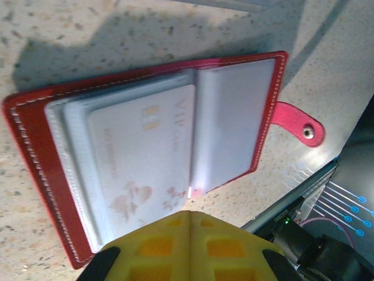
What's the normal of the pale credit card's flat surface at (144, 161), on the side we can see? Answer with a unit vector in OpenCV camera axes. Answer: (0.65, 0.45, -0.62)
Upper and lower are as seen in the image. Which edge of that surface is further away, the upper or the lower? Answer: lower
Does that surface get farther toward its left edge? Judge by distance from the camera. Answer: nope
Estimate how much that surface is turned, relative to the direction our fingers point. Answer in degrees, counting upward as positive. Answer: -10
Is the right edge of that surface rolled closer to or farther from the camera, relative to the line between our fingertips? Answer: farther
